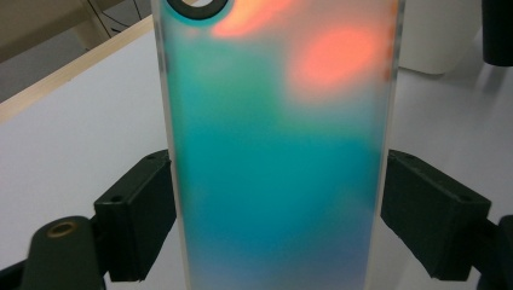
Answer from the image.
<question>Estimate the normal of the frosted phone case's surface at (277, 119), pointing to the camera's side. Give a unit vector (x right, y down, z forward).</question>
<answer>[-0.02, 0.14, -0.99]</answer>
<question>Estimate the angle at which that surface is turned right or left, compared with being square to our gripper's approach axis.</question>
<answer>left by 1 deg</answer>
